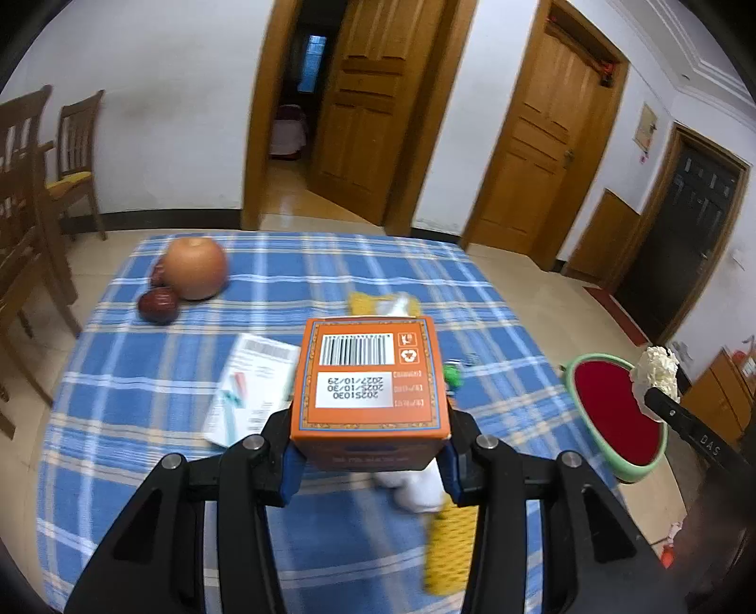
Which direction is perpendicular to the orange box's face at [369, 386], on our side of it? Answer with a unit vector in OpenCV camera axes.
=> [-0.01, -0.67, -0.74]
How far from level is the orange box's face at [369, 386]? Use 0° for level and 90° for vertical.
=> 16 deg
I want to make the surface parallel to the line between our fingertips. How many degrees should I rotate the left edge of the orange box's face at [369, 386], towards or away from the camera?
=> turn it towards the camera by 2 deg
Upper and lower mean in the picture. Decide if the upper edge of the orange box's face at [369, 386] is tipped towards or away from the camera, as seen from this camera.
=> away
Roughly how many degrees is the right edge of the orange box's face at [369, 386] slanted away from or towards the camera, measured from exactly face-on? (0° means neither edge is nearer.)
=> towards by 2 deg
